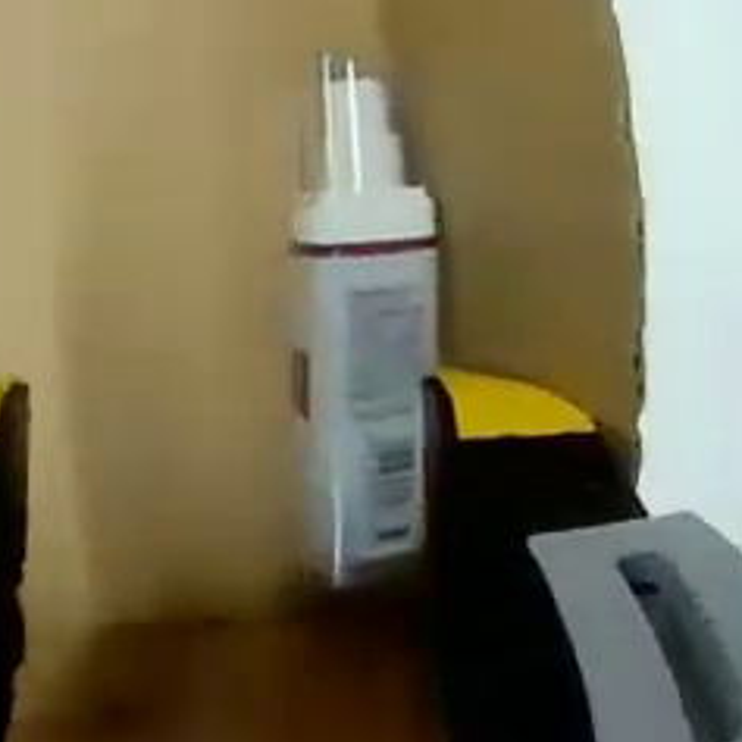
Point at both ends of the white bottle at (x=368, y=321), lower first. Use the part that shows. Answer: (x=363, y=583) and (x=357, y=55)
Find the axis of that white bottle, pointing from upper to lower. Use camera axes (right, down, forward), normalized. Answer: (0.02, 0.98, 0.19)
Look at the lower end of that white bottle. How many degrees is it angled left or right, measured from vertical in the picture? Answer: 1° right
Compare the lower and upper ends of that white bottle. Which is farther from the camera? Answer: Lower
